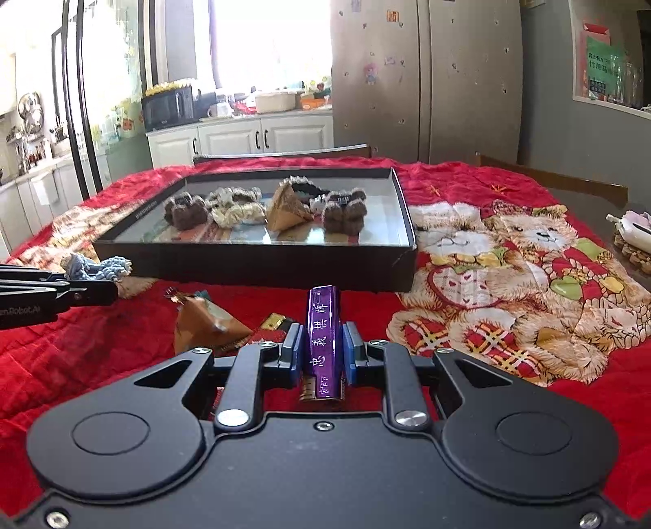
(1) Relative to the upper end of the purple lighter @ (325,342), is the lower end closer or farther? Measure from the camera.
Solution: Closer
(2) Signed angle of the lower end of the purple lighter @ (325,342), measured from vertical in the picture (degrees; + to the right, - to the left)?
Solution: 1
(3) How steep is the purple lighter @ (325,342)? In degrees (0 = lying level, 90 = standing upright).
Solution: 1 degree
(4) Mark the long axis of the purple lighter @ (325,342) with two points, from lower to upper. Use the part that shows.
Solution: (326,399) and (323,286)
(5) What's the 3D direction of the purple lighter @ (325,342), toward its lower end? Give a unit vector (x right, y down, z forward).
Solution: x=0.02, y=0.54, z=-0.84
